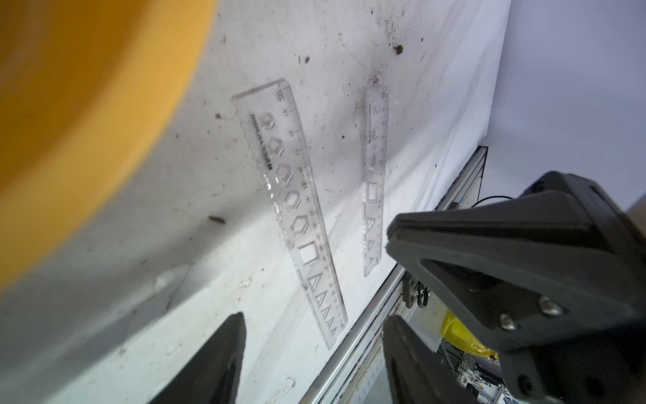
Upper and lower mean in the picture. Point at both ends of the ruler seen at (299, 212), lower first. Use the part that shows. (339, 344) and (259, 85)
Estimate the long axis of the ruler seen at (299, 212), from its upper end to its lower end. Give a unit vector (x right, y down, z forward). x=0.20, y=0.81, z=0.56
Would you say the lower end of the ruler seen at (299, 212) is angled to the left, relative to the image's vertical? No
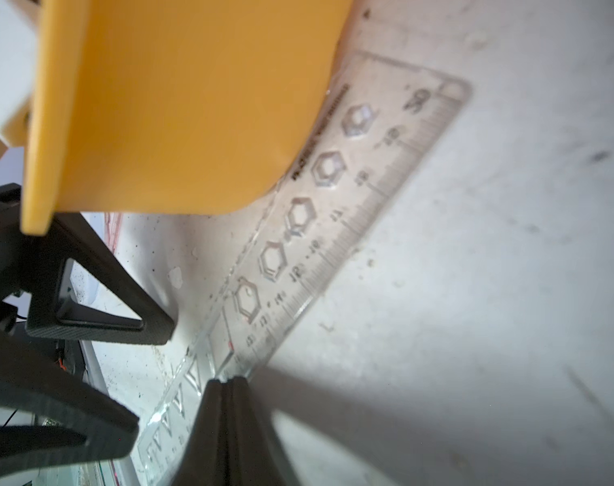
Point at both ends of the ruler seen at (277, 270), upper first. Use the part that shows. (427, 62) and (134, 467)
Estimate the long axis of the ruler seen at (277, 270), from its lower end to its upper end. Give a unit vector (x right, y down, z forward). x=0.57, y=-0.73, z=-0.38
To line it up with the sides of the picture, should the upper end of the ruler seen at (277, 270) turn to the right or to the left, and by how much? Turn it 36 degrees left
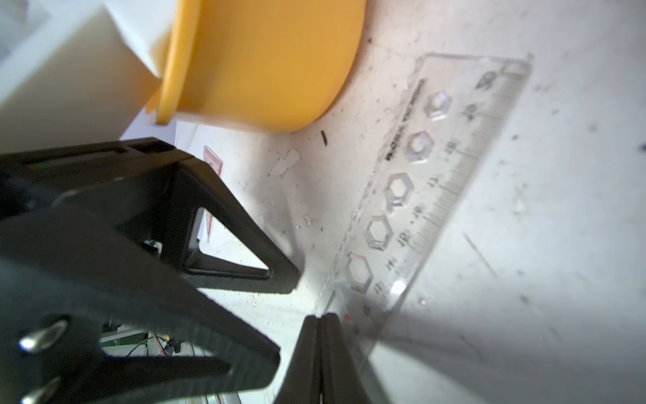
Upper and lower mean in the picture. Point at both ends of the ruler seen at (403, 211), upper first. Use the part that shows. (478, 50) and (337, 350)
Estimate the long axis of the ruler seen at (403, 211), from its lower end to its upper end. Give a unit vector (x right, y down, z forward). x=0.33, y=-0.89, z=-0.33
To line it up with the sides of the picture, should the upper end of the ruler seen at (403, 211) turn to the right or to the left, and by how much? Turn it 25 degrees left
